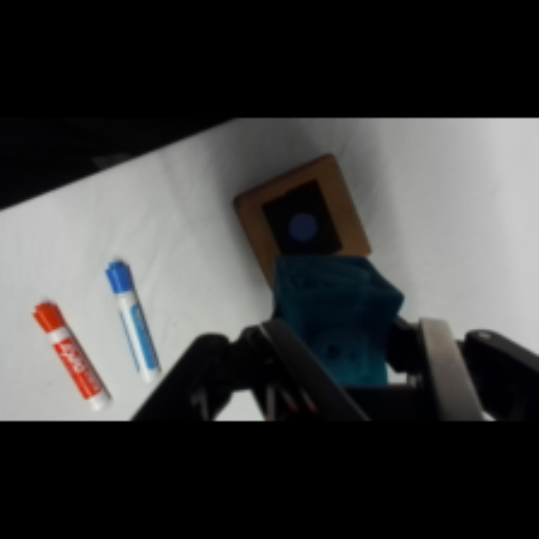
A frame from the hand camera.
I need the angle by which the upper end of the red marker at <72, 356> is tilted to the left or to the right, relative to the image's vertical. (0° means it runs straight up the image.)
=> 31 degrees left
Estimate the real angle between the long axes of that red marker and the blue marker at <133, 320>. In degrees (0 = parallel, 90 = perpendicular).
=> 13 degrees
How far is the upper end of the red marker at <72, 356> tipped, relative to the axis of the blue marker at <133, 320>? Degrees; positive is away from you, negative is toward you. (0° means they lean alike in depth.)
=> 9
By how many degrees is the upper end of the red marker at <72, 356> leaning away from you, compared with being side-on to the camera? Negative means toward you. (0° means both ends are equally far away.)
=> -5
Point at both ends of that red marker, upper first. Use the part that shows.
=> <40, 303> and <103, 407>
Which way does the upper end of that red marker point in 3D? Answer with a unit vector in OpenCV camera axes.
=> (-0.43, -0.90, -0.12)
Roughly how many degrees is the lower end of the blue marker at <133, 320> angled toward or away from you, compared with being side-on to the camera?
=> 12 degrees away
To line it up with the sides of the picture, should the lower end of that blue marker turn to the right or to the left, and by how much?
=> Turn it 17 degrees left
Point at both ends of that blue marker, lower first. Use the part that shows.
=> <152, 380> and <115, 260>
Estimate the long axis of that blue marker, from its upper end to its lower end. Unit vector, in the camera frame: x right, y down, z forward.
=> (0.21, 0.97, 0.16)
